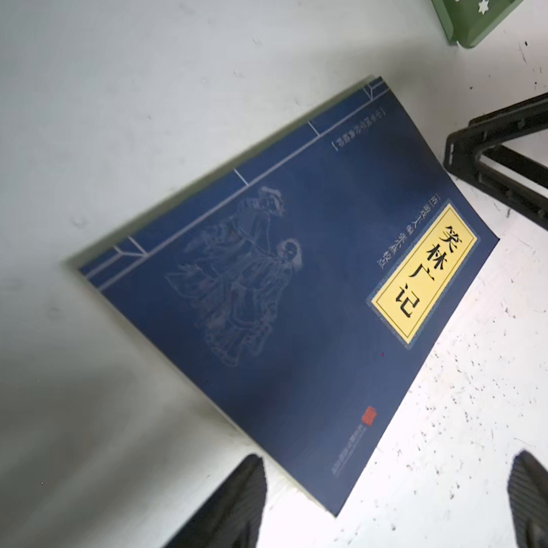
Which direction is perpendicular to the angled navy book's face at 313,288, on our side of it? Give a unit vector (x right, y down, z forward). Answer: [0.26, -0.23, -0.94]
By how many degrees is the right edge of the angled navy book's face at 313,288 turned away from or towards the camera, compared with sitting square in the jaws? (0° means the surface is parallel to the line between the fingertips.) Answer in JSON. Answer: {"direction": "away", "degrees": 33}
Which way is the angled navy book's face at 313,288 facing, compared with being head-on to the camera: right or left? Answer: Right.
